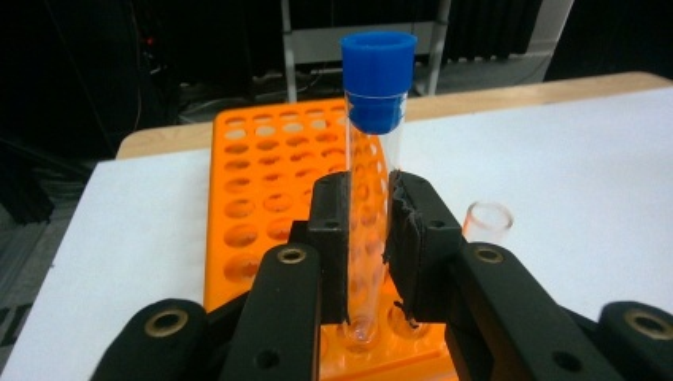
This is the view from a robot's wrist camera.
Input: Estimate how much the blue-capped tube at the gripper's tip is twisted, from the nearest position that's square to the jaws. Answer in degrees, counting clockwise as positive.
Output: 0
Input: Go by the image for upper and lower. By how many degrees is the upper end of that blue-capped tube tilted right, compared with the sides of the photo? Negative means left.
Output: 4
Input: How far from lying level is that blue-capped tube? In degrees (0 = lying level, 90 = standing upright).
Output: 82°
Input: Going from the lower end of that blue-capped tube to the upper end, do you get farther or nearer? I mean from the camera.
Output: nearer
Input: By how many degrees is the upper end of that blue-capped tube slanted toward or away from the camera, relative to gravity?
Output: away by 8°
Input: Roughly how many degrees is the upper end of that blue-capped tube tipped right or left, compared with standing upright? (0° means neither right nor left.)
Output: left by 1°
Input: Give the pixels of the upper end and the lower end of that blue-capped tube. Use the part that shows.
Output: 380,31 and 359,345
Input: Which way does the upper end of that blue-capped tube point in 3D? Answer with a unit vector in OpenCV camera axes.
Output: (0.01, -0.85, -0.52)
